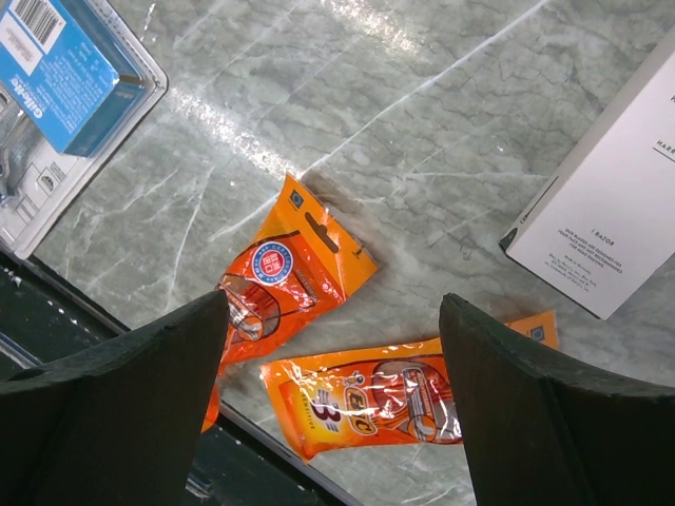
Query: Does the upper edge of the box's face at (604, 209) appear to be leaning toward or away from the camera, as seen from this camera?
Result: toward
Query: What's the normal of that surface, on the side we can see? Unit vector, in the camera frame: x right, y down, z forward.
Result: (-0.26, 0.25, -0.93)
